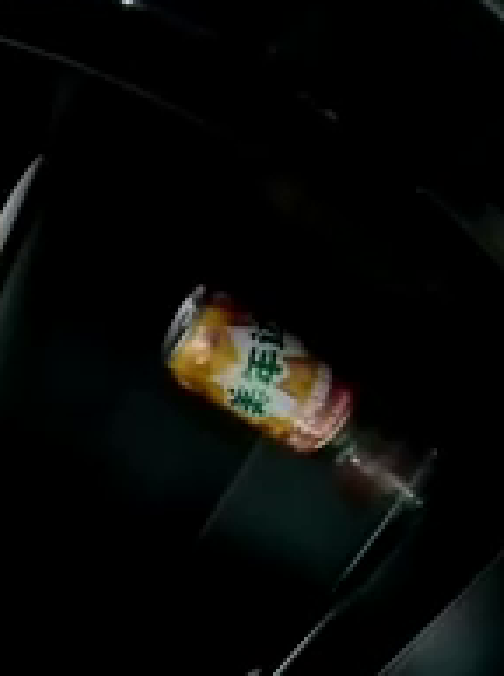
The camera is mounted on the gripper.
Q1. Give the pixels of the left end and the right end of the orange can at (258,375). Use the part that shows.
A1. (172,322) and (339,433)

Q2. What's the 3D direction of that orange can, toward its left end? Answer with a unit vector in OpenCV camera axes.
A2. [-0.81, -0.54, -0.23]

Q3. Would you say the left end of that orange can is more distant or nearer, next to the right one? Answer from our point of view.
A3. nearer

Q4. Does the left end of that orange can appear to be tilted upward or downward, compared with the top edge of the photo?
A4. up

